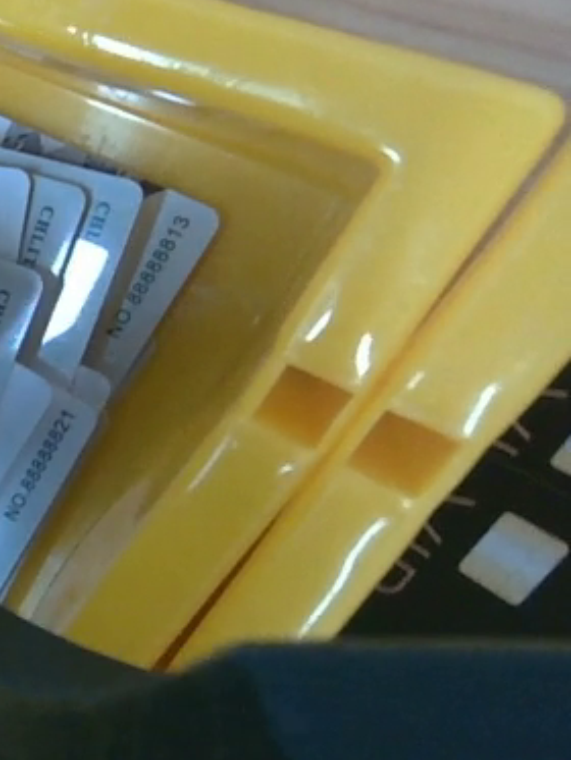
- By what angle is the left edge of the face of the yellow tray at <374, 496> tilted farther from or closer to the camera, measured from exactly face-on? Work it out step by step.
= Normal (right, down, forward): (-0.11, 0.11, -0.99)
Result: 3 deg farther from the camera.
